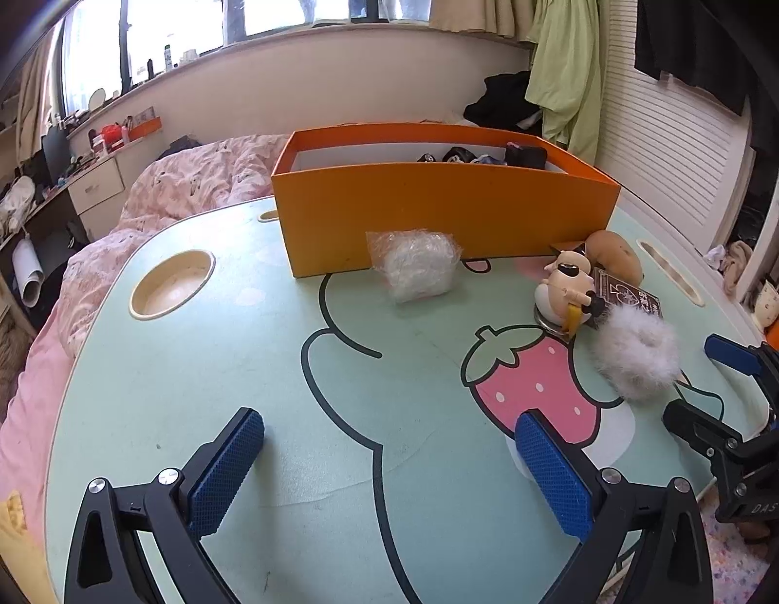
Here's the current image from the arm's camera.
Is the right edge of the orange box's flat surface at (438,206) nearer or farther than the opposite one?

farther

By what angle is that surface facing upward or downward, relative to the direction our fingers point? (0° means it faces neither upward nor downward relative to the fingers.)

down by 36 deg

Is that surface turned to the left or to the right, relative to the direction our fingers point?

right

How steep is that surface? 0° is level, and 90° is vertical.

86 deg

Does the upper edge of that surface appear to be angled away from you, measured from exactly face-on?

no

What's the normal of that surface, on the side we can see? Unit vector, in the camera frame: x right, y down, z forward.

x=0.21, y=0.71, z=-0.67

